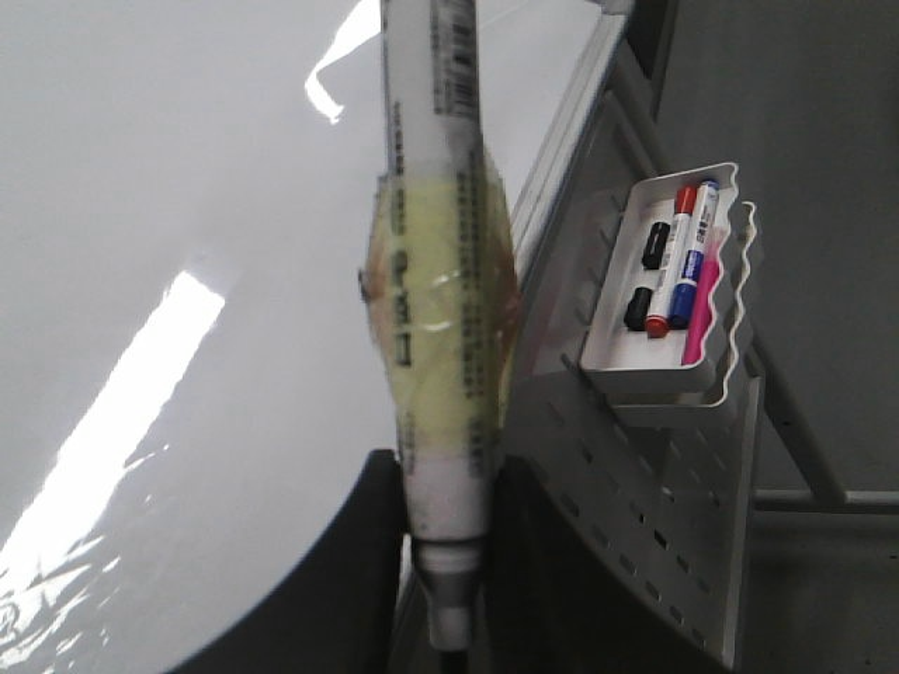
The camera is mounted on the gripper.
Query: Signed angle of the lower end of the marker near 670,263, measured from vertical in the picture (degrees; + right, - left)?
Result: -14
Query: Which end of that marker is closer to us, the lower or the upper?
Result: The lower end
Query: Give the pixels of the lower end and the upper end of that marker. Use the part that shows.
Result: 652,337 and 689,185
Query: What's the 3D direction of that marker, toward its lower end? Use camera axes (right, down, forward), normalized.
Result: (-0.35, 0.76, -0.54)
